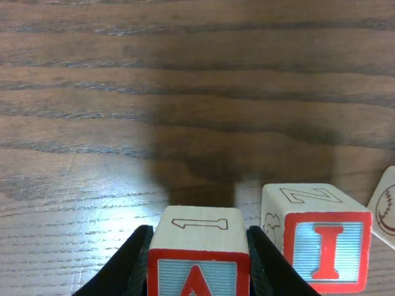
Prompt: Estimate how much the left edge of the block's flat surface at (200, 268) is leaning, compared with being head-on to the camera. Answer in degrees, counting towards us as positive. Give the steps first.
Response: Normal (right, down, forward): (-0.05, 0.18, -0.98)
Result: -2

